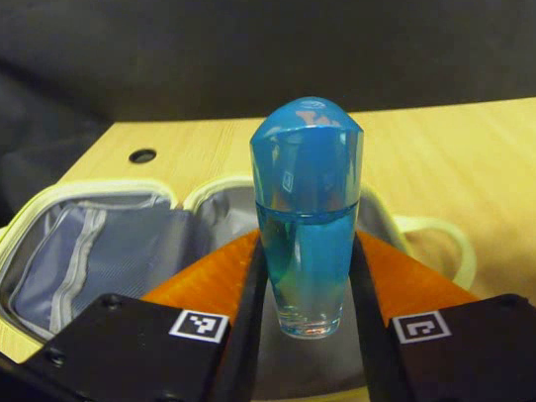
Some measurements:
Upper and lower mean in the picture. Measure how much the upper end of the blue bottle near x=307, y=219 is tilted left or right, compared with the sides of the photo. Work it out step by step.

Ends: upper x=308, y=97; lower x=306, y=338
Result: right by 1°

